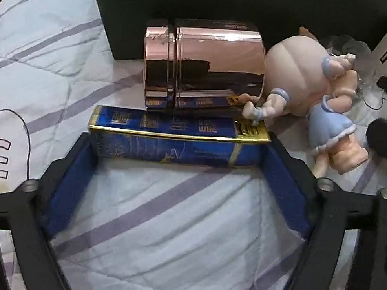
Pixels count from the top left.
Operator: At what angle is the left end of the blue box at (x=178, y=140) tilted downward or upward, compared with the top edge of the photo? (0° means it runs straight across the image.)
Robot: up by 7 degrees
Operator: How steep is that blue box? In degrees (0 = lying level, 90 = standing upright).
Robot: 3 degrees
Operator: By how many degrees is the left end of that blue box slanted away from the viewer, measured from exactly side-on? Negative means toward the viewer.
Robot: -2
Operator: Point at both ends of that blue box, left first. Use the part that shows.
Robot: (x=88, y=126) and (x=269, y=147)
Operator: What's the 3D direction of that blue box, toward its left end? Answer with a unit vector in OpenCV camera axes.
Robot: [-0.99, -0.11, -0.10]
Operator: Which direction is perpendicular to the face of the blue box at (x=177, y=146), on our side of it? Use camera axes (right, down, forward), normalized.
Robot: [0.01, 0.72, -0.69]
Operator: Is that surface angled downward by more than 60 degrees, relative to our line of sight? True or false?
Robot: false
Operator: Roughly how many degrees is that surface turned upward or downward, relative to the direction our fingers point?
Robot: down by 13 degrees
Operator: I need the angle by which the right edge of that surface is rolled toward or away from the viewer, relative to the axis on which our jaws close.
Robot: toward by 3 degrees
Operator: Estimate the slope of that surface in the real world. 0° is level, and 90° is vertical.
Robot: 66 degrees
